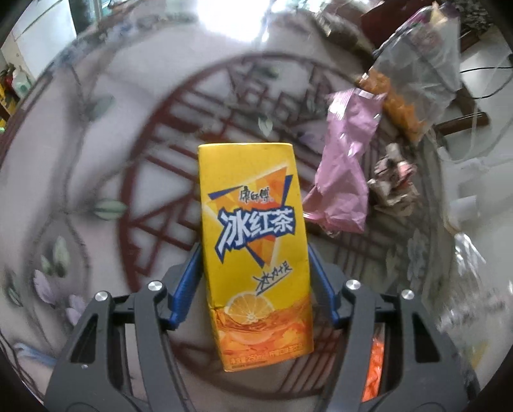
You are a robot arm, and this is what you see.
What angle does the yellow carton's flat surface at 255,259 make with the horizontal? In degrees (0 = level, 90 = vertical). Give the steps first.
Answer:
Normal (right, down, forward): x=0.24, y=-0.15, z=-0.96
Up: x=0.32, y=-0.16, z=-0.94
Result: 5°
